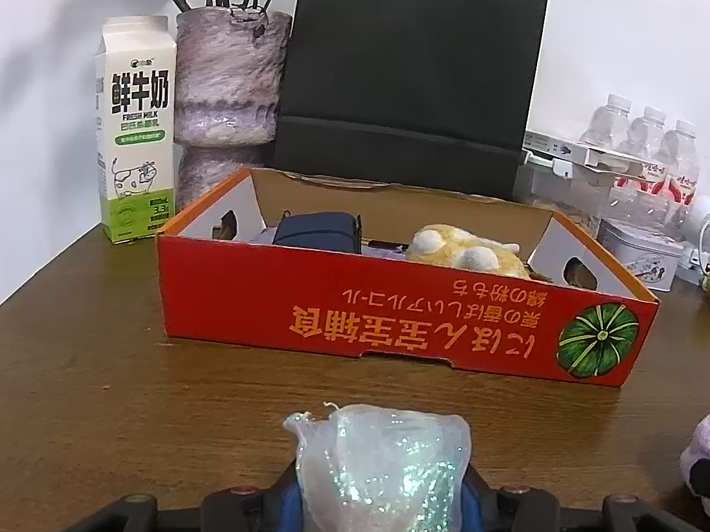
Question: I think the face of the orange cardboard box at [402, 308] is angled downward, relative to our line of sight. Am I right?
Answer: yes

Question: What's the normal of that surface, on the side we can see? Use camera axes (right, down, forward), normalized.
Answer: x=-0.05, y=0.41, z=-0.91

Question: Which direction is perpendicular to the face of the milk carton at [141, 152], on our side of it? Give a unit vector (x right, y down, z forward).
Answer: x=0.59, y=0.35, z=-0.73

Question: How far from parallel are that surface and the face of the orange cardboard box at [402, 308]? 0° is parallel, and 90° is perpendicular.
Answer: 39°

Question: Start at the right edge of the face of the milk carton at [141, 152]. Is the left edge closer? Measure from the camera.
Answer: yes

